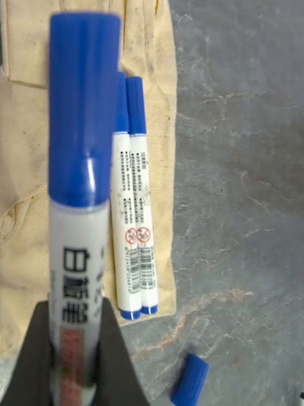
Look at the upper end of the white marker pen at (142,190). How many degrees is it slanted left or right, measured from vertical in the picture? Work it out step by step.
Ends: upper (134,77); lower (151,314)
Result: 4 degrees left

